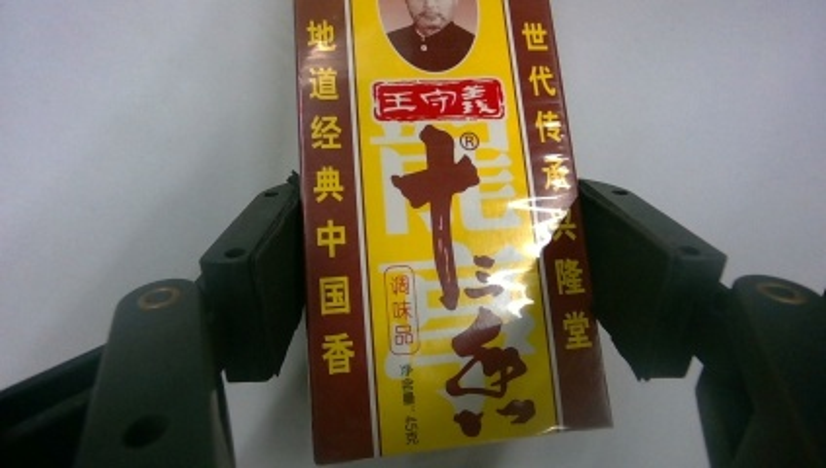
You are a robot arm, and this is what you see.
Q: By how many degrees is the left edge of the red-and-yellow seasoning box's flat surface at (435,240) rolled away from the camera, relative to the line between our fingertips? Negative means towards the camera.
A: -6
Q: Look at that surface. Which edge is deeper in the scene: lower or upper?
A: upper
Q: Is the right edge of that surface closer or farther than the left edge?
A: farther
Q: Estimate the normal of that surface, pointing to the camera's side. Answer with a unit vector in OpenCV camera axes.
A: x=0.10, y=-0.19, z=-0.98
